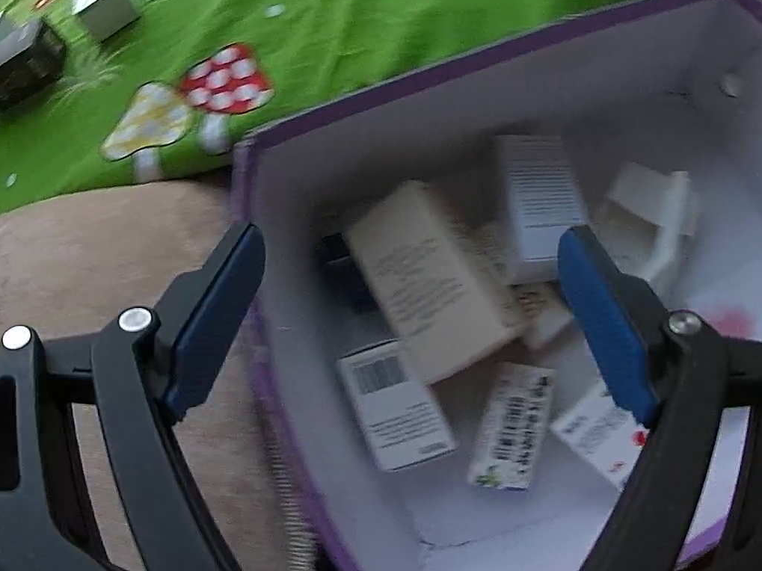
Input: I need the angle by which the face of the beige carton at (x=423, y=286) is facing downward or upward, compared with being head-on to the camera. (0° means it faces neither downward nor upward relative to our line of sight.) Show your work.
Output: Normal (right, down, forward): (-0.52, 0.02, -0.85)
Result: 2 degrees down
